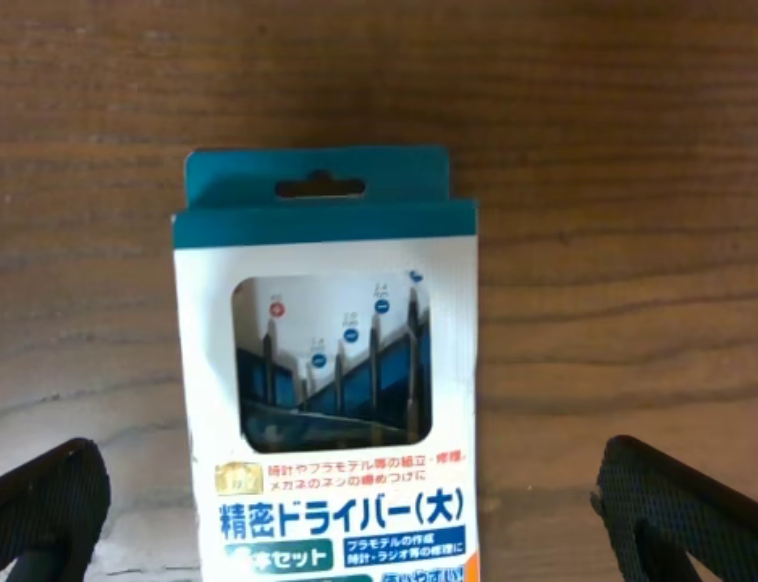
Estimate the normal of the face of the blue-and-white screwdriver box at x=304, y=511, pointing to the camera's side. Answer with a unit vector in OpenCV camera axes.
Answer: (0.14, 0.10, -0.99)
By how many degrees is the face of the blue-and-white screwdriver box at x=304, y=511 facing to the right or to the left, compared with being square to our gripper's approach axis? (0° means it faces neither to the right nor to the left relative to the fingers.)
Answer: To the right by 4 degrees.
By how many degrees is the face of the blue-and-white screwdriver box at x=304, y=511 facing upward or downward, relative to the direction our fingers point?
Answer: Upward by 19 degrees.
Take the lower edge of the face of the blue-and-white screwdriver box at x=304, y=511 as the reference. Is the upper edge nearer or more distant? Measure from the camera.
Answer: Nearer.
